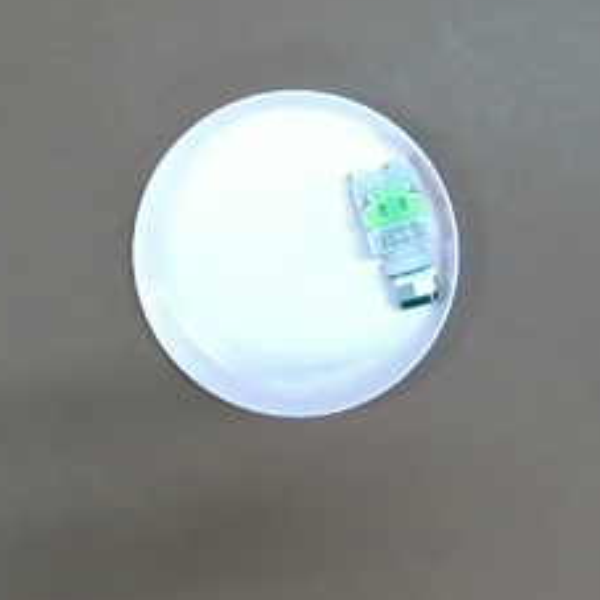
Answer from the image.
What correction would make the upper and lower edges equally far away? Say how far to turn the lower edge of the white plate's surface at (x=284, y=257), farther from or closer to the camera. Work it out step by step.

Normal (right, down, forward): (-0.06, 0.10, -0.99)
Result: Turn it 3 degrees closer to the camera.

